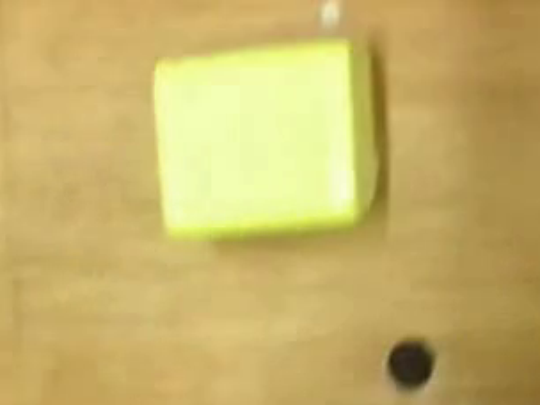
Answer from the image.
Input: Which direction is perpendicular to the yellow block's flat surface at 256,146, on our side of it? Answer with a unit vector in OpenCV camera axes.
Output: (-0.18, -0.07, -0.98)
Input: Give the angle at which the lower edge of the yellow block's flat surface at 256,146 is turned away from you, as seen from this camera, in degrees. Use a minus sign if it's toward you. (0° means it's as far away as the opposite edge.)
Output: -6
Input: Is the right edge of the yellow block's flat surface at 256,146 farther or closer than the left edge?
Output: Closer
